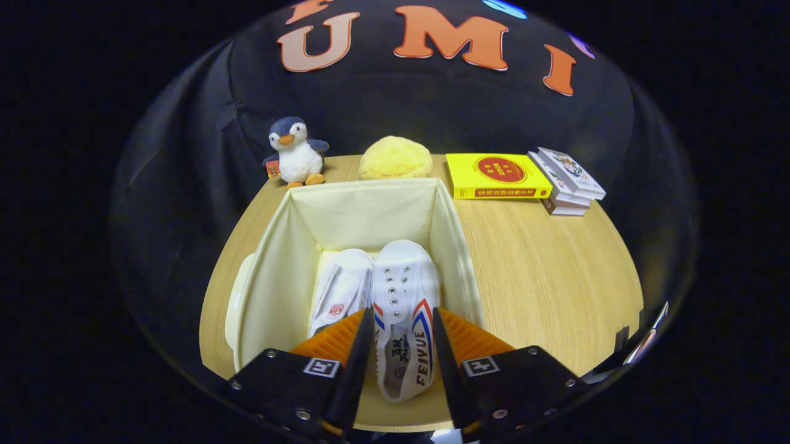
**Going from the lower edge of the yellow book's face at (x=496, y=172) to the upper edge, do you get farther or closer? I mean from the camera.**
Farther

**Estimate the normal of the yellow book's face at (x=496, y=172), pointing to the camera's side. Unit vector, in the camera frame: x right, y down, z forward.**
x=-0.17, y=-0.63, z=-0.76

